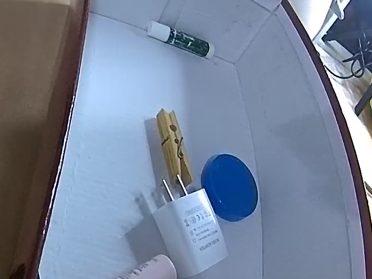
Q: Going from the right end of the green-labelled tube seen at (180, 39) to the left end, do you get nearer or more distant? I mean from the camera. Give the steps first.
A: Ends: left (146, 27); right (213, 53)
Axis, right to left (right, down, forward): x=-0.86, y=-0.27, z=-0.42
Result: nearer
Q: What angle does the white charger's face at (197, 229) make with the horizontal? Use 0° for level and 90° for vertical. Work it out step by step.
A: Normal (right, down, forward): x=0.50, y=-0.50, z=-0.71
Up: x=0.51, y=-0.52, z=-0.69
Result: 2°
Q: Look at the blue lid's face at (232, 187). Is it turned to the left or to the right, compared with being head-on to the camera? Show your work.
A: Normal (right, down, forward): x=0.50, y=-0.51, z=-0.71
Result: right
